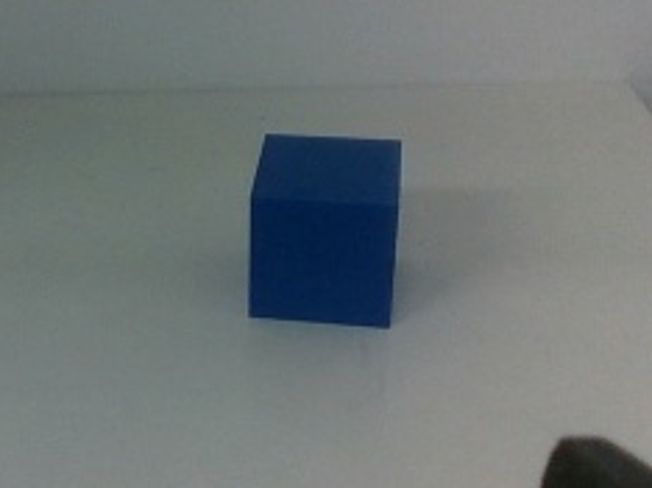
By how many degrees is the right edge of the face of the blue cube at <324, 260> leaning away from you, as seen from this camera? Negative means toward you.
-3
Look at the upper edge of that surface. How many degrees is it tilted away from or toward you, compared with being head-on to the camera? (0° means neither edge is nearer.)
Toward me by 35 degrees.
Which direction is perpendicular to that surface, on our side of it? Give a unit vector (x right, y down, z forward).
(-0.05, 0.57, -0.82)
